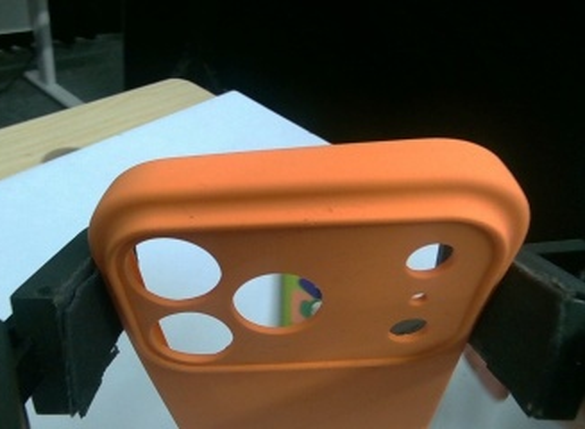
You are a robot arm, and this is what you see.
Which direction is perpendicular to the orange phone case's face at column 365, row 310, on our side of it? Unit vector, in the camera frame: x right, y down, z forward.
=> (0.06, 0.59, -0.80)
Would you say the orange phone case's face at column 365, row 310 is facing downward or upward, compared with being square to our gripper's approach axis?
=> downward
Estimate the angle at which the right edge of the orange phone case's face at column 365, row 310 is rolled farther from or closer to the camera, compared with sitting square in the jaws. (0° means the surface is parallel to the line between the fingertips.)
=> closer to the camera by 1 degree
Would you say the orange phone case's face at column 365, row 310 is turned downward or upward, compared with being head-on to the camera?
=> downward
